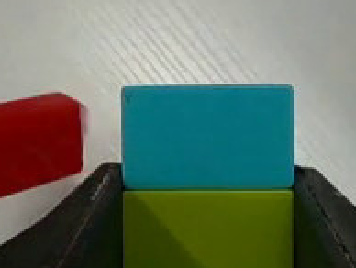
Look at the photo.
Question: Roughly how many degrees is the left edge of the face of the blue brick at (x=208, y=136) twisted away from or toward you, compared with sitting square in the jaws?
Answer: Away from me by 2 degrees

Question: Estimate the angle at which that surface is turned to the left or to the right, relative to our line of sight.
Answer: To the left by 3 degrees

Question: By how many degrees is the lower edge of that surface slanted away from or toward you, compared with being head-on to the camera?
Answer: Away from me by 2 degrees

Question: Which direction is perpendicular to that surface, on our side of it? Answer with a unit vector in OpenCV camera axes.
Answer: x=-0.09, y=0.04, z=-1.00

